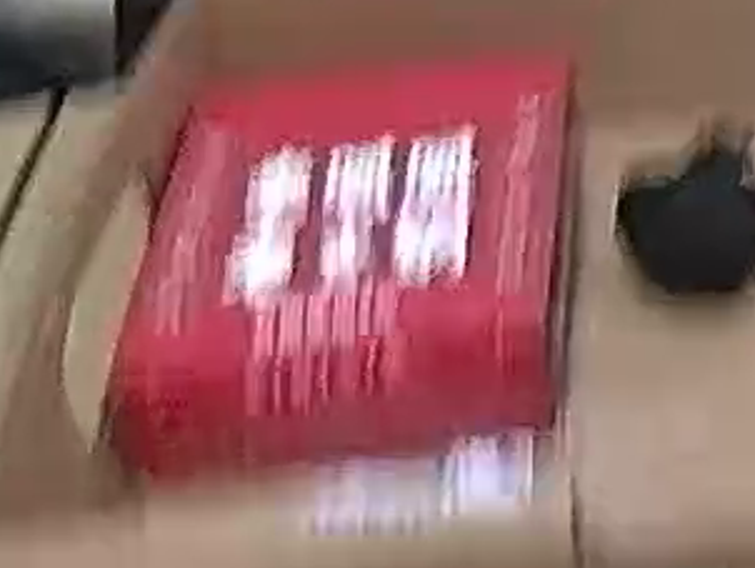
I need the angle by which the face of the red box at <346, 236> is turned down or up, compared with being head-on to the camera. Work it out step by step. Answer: Normal (right, down, forward): x=-0.16, y=-0.75, z=-0.64
Result: 52° up
